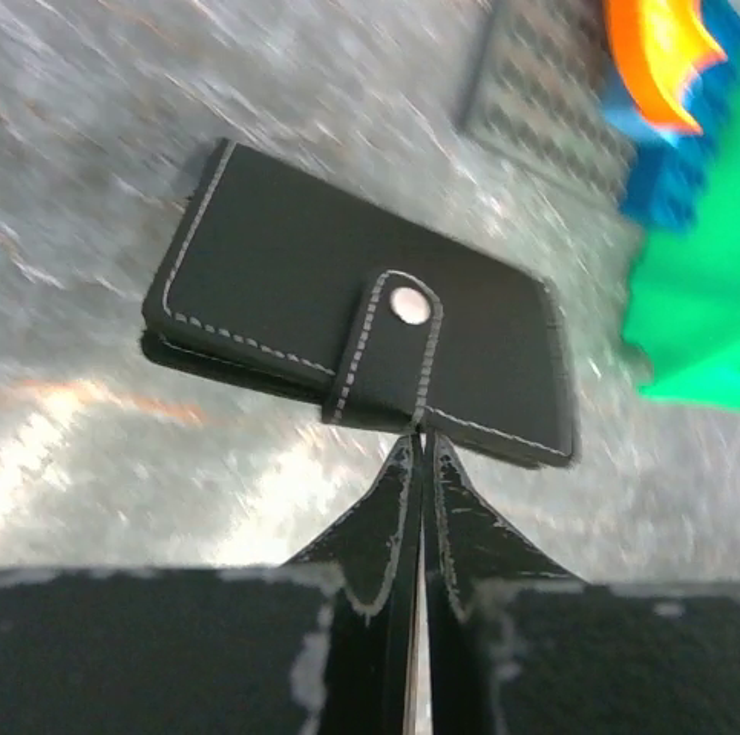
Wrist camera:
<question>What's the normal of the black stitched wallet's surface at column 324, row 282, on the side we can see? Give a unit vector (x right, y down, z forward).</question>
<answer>(0.40, -0.45, -0.80)</answer>
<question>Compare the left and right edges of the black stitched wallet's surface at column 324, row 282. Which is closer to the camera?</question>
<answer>The left edge</answer>
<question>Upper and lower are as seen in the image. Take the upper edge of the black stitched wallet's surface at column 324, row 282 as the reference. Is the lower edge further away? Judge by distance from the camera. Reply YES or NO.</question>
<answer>NO</answer>
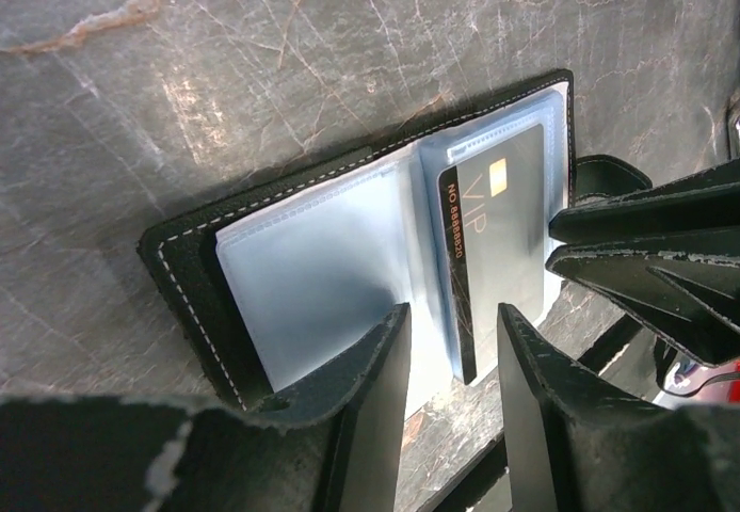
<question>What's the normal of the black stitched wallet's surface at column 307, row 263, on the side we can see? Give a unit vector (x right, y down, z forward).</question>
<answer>(0.58, 0.29, -0.76)</answer>
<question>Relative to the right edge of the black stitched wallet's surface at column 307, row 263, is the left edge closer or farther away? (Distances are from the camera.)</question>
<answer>Closer</answer>
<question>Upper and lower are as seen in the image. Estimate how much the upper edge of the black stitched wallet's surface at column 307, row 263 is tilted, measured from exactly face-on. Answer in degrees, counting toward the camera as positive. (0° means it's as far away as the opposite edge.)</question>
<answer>20</answer>
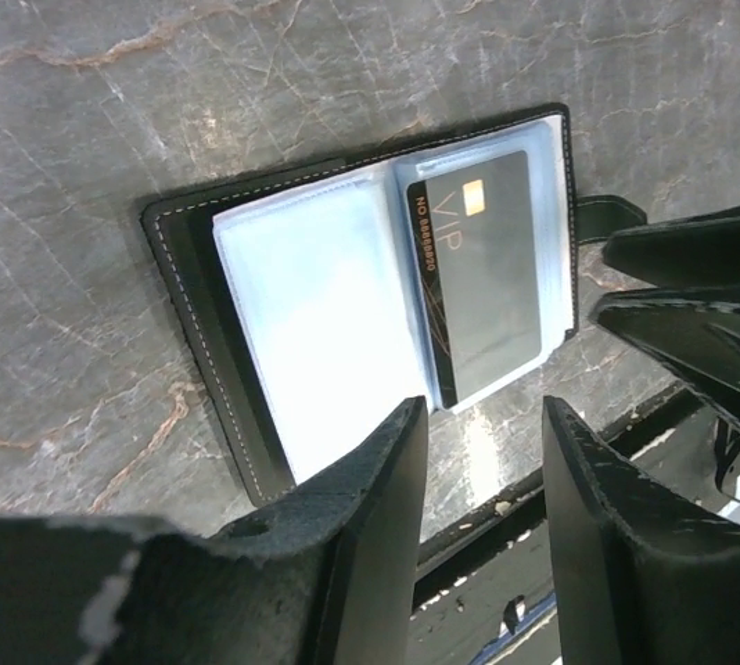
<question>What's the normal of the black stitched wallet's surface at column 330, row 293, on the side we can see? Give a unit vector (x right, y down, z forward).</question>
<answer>(0.45, 0.29, -0.84)</answer>
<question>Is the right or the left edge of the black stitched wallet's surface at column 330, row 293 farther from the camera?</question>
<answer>The right edge</answer>
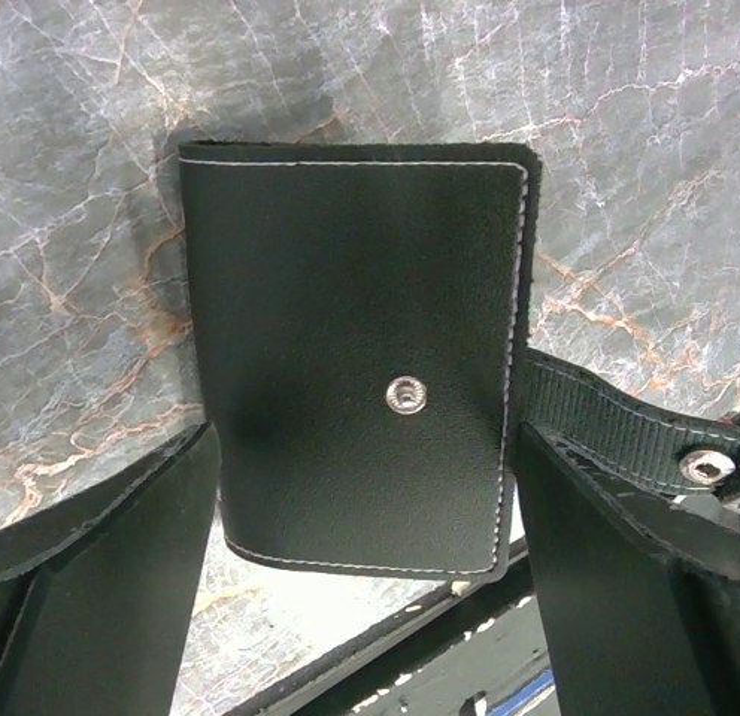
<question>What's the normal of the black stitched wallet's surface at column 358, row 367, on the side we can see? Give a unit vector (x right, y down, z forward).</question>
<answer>(-0.14, 0.34, -0.93)</answer>
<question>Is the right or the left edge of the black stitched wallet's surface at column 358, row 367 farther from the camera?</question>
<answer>The left edge</answer>
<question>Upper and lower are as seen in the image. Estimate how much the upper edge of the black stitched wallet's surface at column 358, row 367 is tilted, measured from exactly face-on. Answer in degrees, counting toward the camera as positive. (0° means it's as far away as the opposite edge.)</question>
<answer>21</answer>
